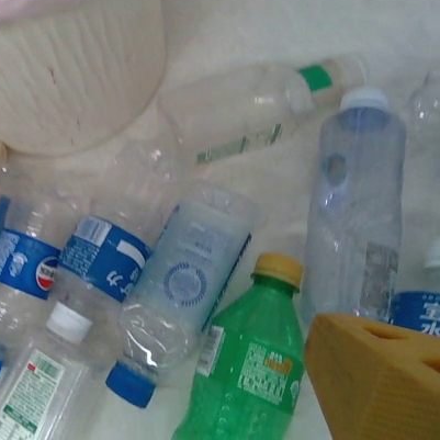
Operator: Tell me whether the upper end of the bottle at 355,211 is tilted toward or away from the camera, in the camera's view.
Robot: Away
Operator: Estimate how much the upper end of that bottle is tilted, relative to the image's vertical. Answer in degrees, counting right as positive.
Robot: 7
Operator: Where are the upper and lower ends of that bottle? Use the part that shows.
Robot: 369,88 and 341,333
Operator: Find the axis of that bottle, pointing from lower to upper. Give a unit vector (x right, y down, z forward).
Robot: (0.23, -0.88, 0.41)
